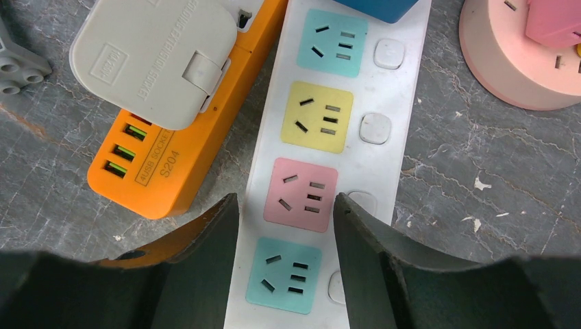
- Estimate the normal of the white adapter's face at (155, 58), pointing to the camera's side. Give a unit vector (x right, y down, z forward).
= (0.62, 0.30, -0.73)
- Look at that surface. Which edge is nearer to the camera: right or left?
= left
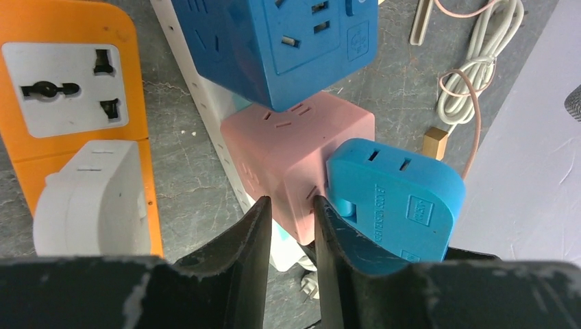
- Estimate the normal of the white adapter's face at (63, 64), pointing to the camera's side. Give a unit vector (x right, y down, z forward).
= (0.66, 0.42, -0.63)
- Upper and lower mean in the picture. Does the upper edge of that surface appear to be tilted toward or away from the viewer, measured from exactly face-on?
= toward
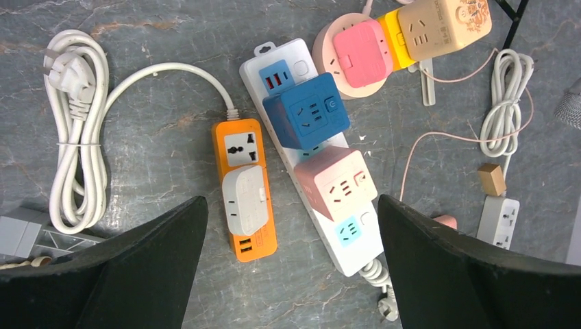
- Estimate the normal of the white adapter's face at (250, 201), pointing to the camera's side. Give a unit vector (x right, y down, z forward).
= (0.91, -0.04, -0.40)
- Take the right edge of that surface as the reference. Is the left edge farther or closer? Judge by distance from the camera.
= closer
